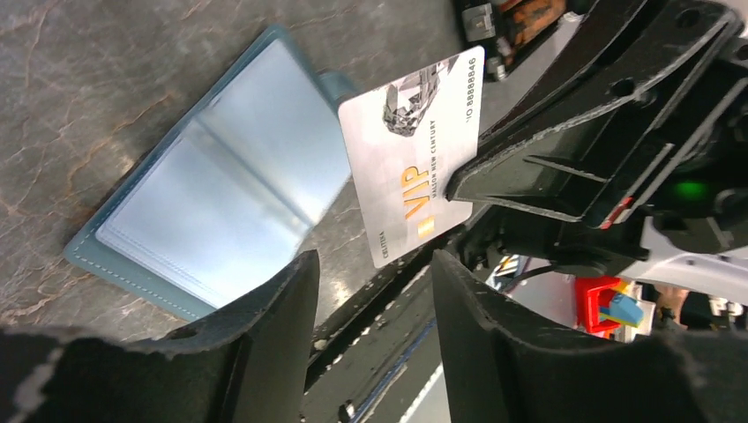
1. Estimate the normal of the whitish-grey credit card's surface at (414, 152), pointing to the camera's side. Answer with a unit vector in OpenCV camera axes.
x=0.47, y=0.57, z=-0.67
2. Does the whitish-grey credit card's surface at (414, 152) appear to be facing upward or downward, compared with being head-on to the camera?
down
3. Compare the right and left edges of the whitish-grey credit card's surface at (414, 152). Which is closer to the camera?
left
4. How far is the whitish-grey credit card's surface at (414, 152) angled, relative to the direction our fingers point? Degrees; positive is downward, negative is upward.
-9
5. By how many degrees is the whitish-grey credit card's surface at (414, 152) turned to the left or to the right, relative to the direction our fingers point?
29 degrees right
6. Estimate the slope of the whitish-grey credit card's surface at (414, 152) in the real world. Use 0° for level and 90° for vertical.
32 degrees
